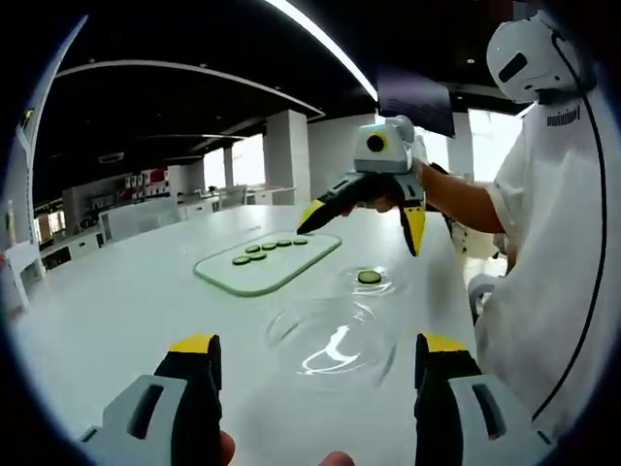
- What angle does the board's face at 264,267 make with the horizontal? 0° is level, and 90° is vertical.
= 1 degree.
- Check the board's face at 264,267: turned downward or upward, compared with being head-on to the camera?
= Up.
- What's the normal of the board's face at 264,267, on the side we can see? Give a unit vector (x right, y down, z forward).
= (-0.06, -0.97, -0.25)
